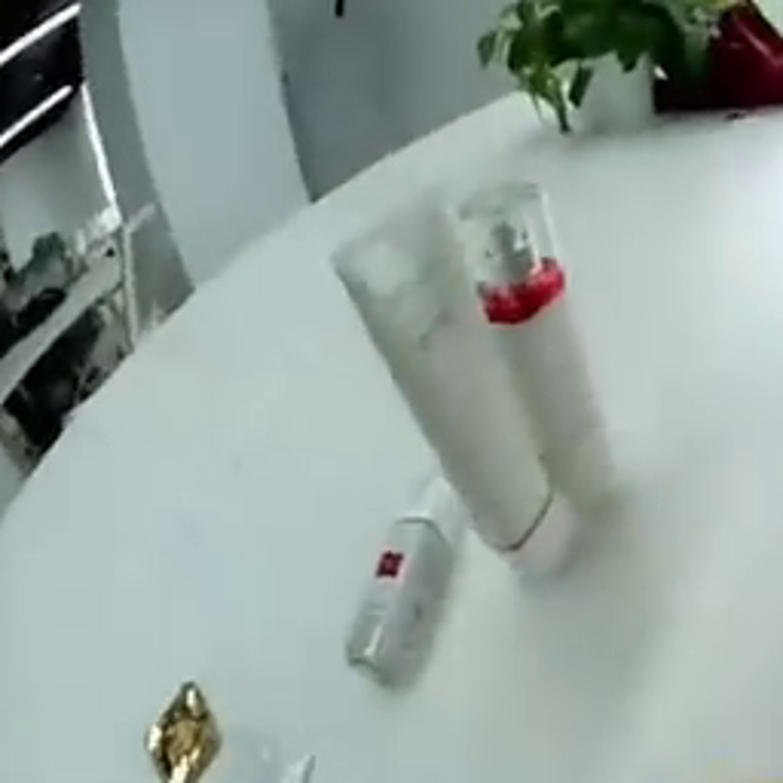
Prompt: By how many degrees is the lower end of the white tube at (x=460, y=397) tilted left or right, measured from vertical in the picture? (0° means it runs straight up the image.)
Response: 25° right.

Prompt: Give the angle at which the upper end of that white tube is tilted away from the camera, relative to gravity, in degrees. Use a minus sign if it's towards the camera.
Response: 1

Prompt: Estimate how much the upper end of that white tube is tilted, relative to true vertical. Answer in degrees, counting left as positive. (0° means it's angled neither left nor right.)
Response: 2

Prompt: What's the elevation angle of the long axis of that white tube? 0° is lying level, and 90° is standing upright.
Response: 87°.

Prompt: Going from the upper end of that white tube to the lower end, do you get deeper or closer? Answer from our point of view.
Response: Deeper.

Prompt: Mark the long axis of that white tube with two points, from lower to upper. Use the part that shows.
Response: (x=552, y=567) and (x=387, y=220)

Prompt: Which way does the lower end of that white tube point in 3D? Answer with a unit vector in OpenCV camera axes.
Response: x=0.46, y=0.77, z=0.44

